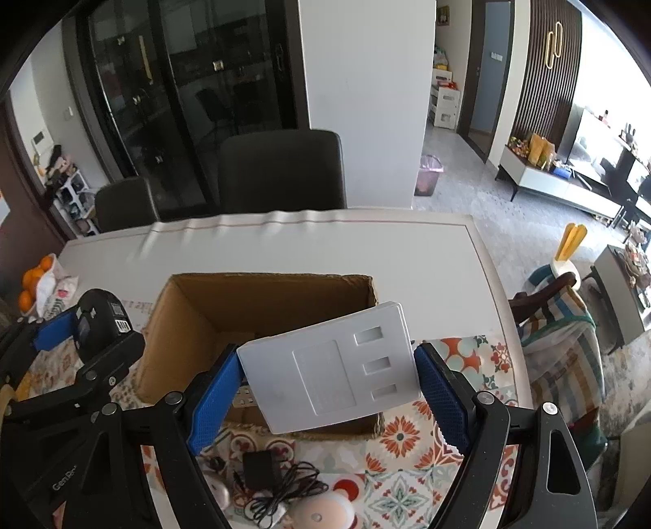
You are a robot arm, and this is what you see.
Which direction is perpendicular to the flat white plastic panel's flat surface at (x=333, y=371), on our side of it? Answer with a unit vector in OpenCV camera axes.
[-0.04, -0.04, -1.00]

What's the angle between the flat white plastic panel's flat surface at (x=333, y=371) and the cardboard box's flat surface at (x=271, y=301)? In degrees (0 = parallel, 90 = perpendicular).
53°.

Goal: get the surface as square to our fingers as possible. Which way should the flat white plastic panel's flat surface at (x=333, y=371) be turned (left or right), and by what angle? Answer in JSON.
{"turn": "right", "degrees": 2}

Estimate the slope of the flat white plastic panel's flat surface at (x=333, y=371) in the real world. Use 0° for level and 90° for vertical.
37°.

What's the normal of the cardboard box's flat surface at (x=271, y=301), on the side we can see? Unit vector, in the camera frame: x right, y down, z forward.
[-0.08, 0.77, -0.64]

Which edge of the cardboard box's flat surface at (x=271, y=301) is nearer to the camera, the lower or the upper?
The upper edge.

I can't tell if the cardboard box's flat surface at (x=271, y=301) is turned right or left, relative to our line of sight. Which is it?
Left.

